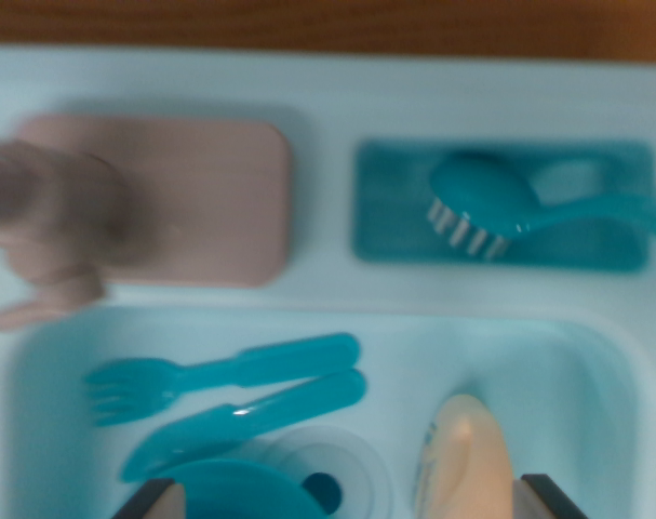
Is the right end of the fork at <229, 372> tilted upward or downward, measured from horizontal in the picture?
up
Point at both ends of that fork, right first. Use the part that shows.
<359, 348> and <87, 399>
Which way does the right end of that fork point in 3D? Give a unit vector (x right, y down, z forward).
x=0.98, y=-0.19, z=-0.05
